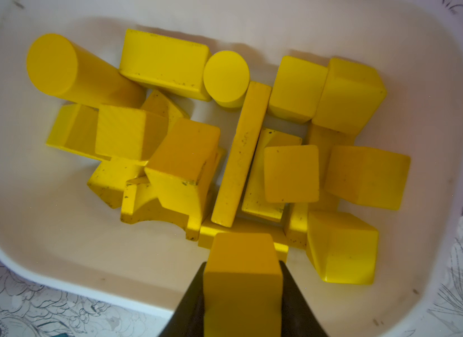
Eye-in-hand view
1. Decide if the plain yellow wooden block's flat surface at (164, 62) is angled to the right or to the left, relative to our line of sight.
Left
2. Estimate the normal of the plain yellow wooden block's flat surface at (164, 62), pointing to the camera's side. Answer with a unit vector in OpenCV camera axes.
(-0.13, 0.06, -0.99)
